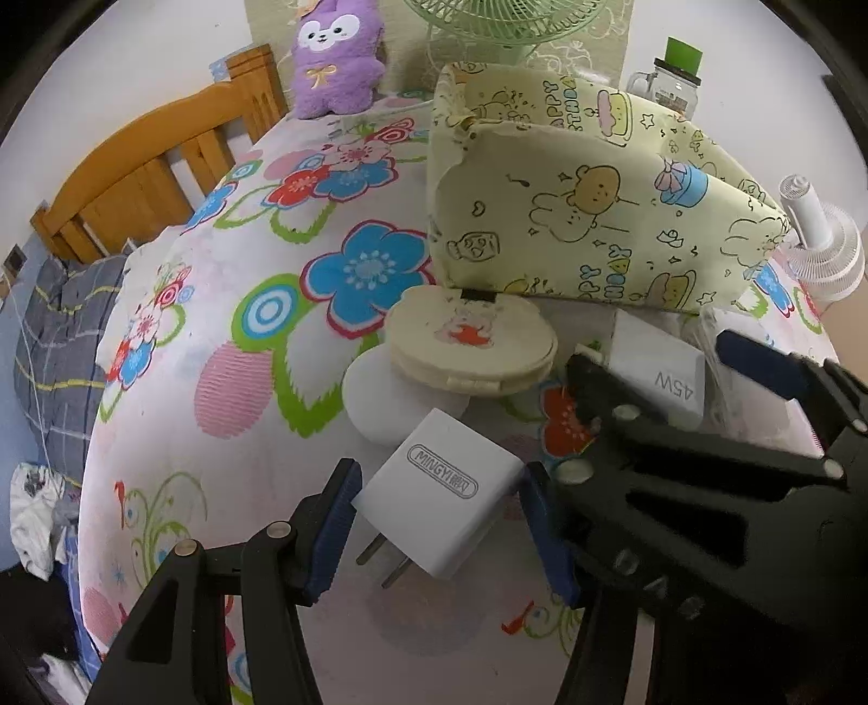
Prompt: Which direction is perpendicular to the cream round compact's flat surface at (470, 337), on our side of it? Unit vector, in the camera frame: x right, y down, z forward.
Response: (0.04, -0.78, -0.62)

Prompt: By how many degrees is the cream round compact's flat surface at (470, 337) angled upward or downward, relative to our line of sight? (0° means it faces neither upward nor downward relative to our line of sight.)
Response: up by 54 degrees

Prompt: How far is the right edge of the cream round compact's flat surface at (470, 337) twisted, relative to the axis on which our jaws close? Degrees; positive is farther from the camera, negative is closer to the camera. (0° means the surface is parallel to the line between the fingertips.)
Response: 2

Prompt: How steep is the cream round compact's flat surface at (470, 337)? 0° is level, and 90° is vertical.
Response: 21 degrees

